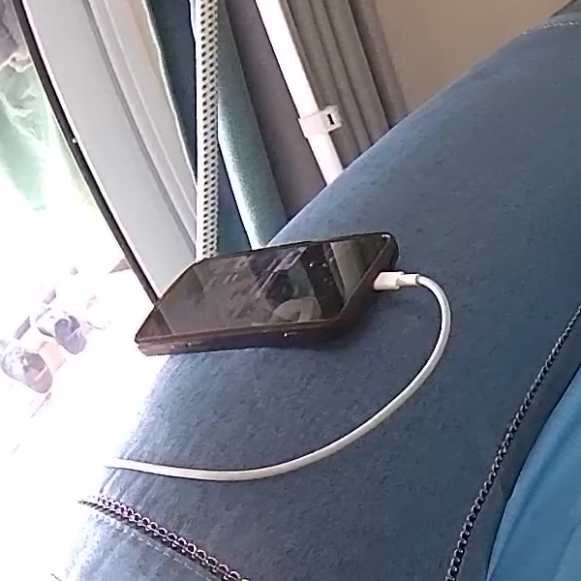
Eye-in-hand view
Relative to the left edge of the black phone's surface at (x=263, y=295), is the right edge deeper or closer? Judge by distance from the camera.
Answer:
closer
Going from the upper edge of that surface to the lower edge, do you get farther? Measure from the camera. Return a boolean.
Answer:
false
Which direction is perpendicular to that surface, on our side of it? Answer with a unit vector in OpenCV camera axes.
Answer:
[-0.41, -0.77, -0.48]
